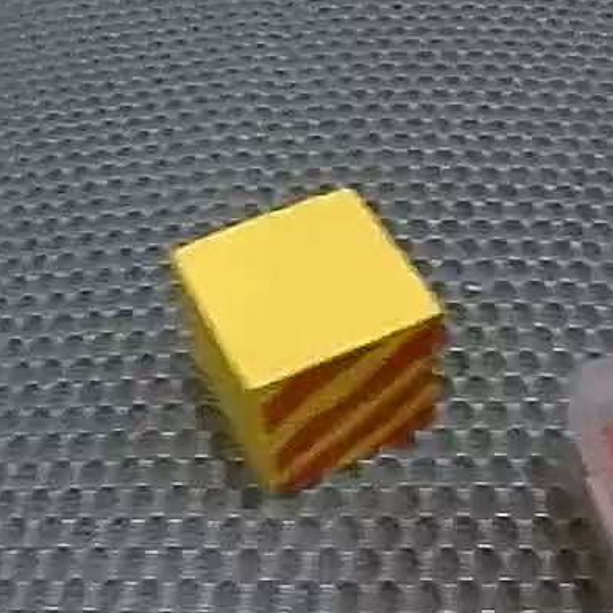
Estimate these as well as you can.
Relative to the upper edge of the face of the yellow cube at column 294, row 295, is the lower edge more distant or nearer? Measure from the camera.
Nearer.
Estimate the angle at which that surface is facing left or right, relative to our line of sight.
Left by 3 deg.
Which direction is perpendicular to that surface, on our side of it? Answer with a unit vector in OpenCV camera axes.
(-0.03, -0.64, -0.77)
